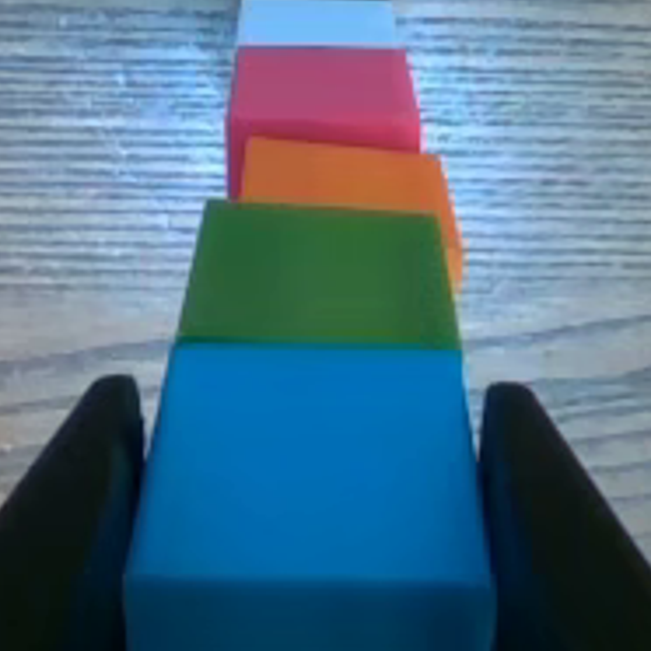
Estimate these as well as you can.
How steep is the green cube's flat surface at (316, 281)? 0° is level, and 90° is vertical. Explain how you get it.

Normal (right, down, forward): (0.01, -0.77, -0.63)
Up: (0.03, 0.55, -0.84)
Result: 84 deg.

